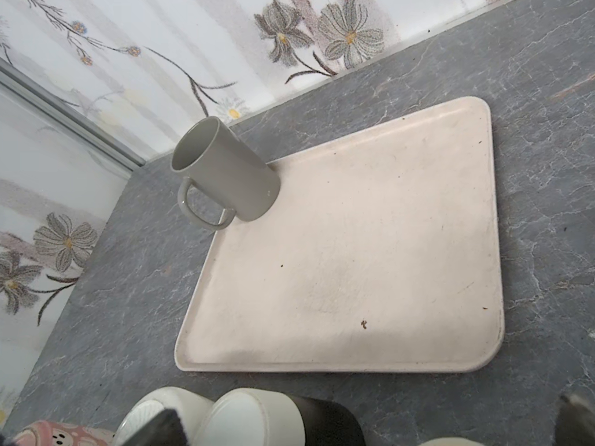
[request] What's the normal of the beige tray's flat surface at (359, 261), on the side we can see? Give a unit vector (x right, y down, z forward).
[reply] [-0.61, -0.49, -0.62]
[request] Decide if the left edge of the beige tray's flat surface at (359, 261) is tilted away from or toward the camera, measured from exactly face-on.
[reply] away
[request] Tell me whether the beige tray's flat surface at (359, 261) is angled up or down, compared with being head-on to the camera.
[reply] up
